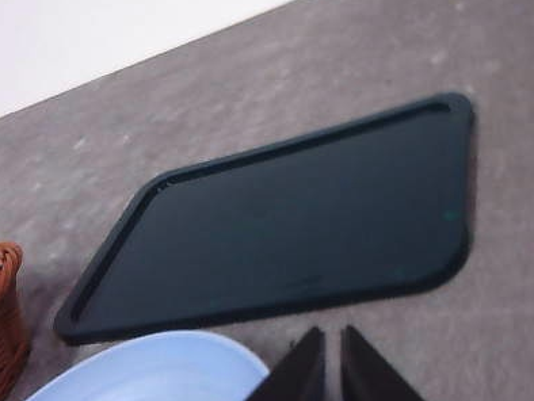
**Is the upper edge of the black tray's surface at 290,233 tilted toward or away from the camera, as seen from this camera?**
Away

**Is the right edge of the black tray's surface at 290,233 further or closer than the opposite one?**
Closer

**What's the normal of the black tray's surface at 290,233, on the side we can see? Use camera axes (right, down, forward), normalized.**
[-0.47, -0.73, -0.49]

